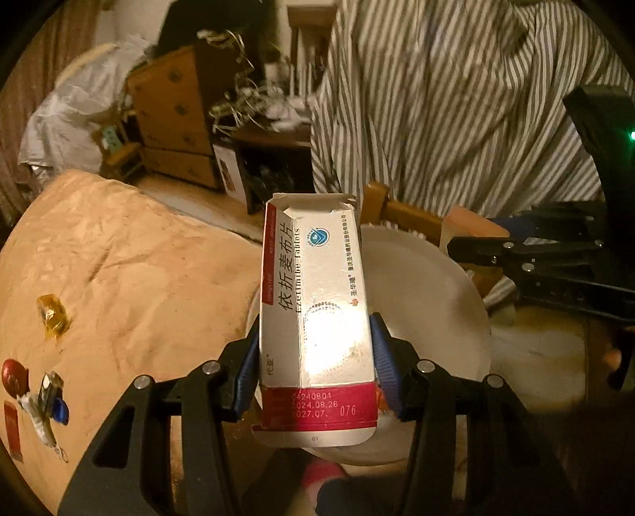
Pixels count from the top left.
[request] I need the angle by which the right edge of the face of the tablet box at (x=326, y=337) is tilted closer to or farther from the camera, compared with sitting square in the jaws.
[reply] 4° closer to the camera
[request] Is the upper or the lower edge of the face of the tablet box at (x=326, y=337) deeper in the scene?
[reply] the upper edge
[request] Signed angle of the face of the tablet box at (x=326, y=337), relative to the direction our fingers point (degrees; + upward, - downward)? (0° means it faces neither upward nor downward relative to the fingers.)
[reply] 43
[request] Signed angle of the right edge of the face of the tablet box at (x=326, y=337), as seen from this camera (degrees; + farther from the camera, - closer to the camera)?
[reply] -2
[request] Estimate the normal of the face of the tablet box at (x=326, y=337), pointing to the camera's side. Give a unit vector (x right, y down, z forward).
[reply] x=-0.07, y=-0.48, z=-0.87
